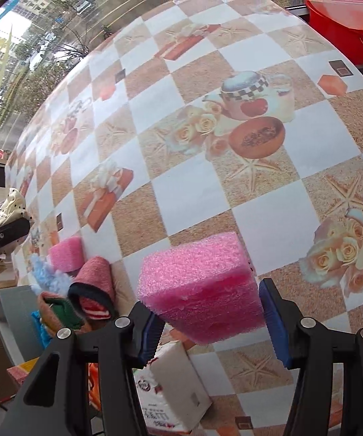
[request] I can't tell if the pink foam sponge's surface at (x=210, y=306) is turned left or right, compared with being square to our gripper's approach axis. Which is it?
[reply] Right.
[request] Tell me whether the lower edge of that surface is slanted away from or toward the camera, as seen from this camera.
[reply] Away.
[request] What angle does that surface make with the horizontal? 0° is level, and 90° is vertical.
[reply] 47 deg.
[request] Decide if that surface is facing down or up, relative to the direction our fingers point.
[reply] Down.
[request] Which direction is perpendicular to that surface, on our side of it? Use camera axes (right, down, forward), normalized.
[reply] (0.08, 0.55, -0.83)
